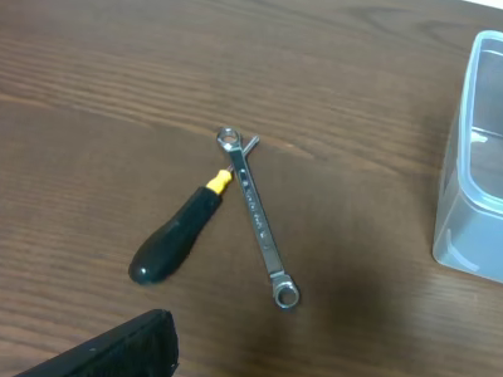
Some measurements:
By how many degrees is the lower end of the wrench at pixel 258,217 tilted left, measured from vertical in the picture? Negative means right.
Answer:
-19
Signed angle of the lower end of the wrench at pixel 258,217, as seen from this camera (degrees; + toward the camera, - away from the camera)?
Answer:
32
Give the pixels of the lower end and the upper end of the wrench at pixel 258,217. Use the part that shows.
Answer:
289,308 and 227,126
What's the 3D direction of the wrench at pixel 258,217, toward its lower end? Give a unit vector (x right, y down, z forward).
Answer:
(0.27, 0.79, -0.56)
